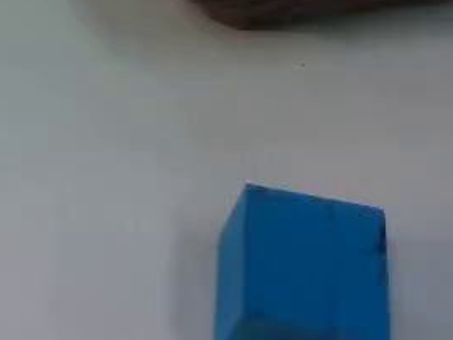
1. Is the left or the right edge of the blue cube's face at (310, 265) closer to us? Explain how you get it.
Normal (right, down, forward): [0.17, -0.50, -0.85]
Result: left
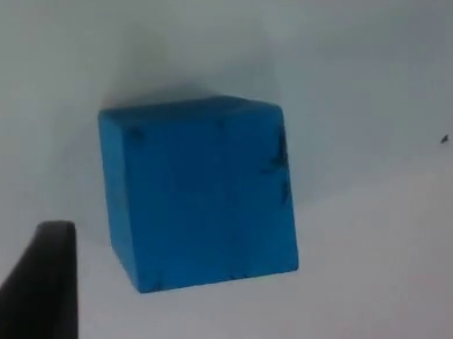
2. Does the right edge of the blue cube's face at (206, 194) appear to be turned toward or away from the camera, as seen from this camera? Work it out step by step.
Normal (right, down, forward): [0.28, 0.12, -0.95]
Result: away
